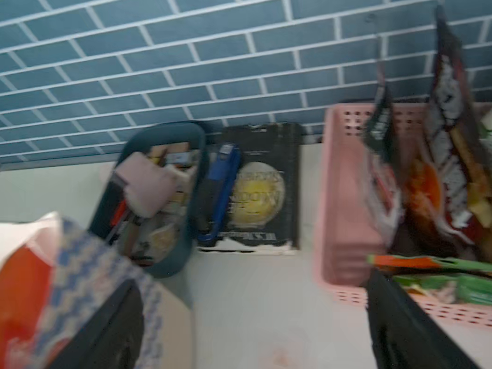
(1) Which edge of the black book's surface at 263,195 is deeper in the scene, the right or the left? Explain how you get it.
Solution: Normal (right, down, forward): [-0.24, -0.52, -0.82]
Result: left
